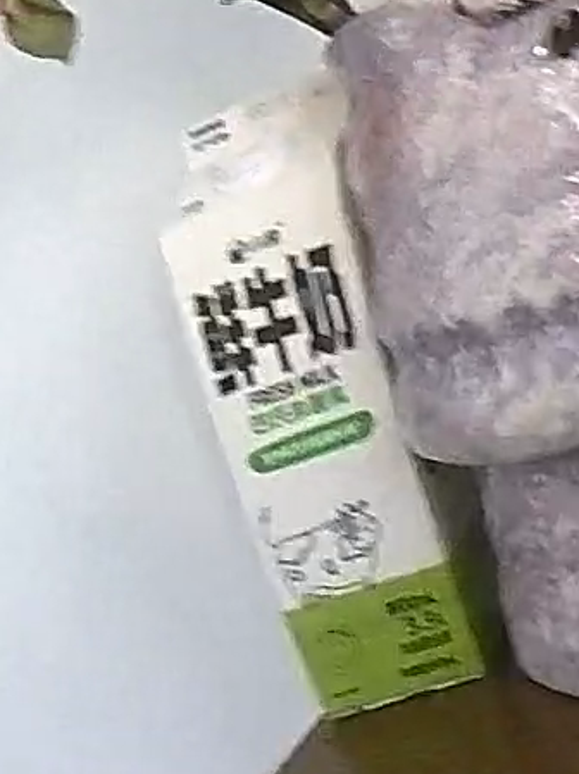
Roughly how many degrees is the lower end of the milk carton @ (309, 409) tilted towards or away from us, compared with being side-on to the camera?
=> 8° away
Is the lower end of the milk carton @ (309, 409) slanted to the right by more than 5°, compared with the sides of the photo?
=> Yep
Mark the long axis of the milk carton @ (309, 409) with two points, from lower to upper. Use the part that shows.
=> (412, 705) and (235, 108)
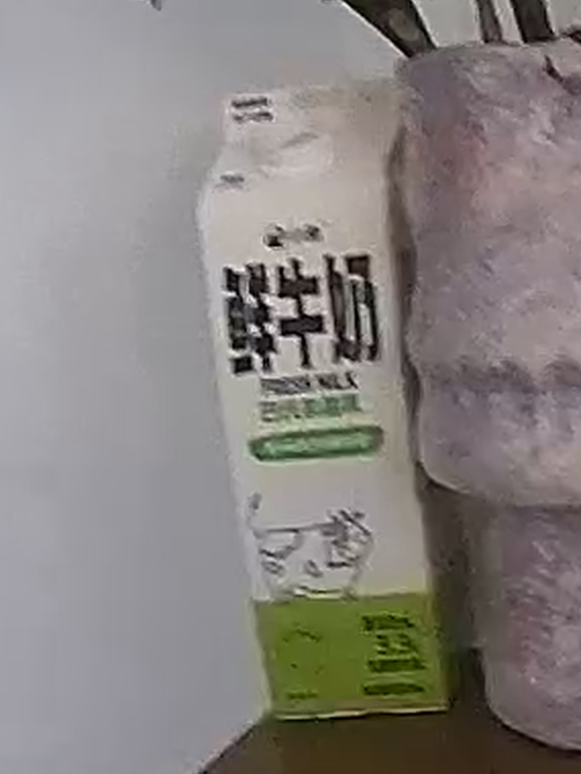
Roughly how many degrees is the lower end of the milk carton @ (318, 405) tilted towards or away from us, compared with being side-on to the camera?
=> 10° away
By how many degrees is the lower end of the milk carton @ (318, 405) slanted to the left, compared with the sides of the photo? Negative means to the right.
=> -7
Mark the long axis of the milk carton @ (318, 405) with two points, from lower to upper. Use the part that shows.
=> (369, 720) and (286, 88)
